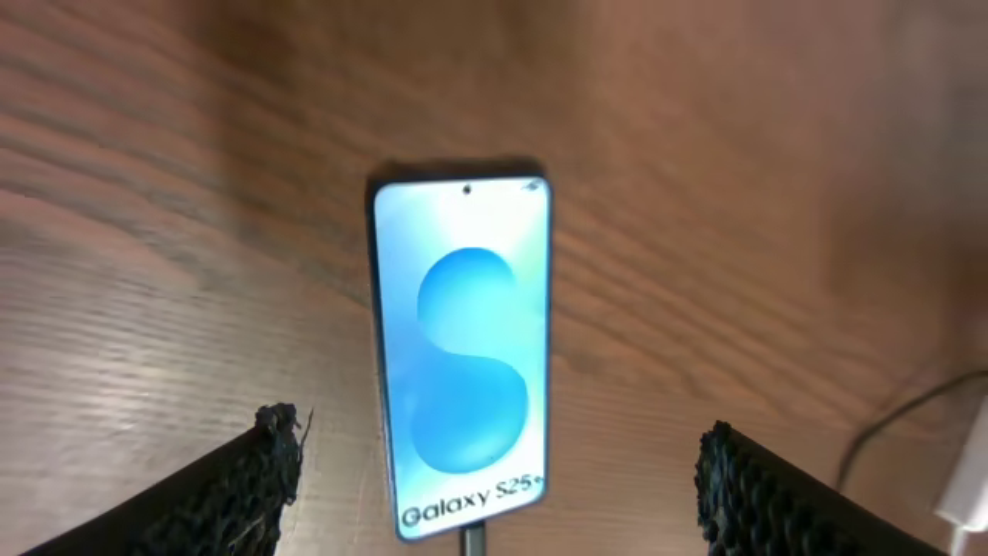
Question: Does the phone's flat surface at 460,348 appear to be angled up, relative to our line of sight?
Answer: No.

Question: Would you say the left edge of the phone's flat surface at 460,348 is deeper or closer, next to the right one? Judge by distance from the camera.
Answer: Closer.

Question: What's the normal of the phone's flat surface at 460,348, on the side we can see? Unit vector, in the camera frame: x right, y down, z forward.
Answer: [0.40, 0.23, -0.89]

